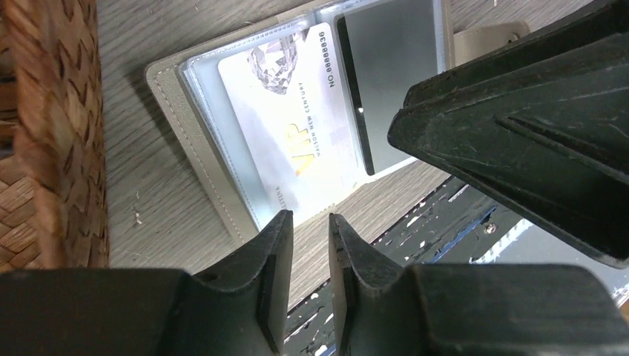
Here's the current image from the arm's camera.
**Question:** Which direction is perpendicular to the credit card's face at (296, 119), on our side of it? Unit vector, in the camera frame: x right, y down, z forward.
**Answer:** [0.44, 0.41, -0.80]

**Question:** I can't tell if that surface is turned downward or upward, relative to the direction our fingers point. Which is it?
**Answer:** Upward

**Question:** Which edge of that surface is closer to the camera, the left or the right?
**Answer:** The left edge

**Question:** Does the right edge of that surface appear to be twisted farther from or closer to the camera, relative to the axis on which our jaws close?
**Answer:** Farther from the camera

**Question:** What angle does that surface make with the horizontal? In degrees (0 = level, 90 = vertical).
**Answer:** 2 deg

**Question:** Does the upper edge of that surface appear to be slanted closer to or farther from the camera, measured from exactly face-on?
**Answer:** Closer to the camera

